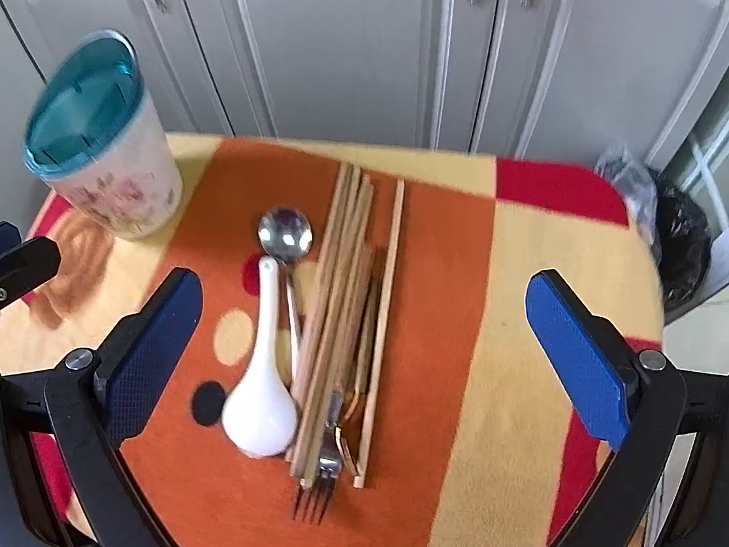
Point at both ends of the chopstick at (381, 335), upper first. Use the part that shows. (400, 179) and (357, 488)
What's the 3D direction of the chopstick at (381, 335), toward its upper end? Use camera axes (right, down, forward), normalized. [0.14, -0.92, 0.37]
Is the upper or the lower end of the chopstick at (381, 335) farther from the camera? upper
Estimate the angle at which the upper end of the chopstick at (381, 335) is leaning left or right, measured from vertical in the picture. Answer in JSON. {"direction": "right", "degrees": 8}
